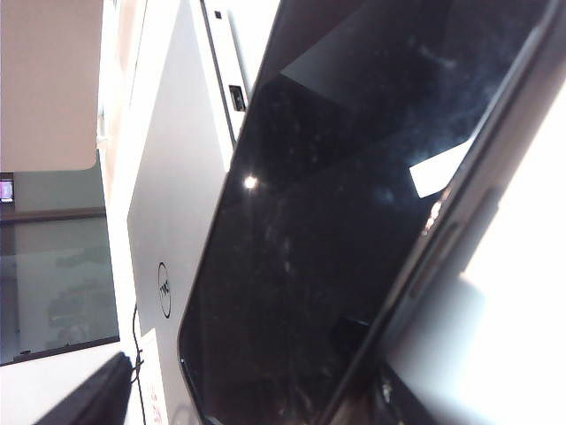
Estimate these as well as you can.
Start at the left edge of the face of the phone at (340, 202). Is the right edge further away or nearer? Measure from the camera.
Nearer
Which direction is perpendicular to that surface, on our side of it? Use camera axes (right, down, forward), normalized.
[-0.82, 0.01, -0.57]
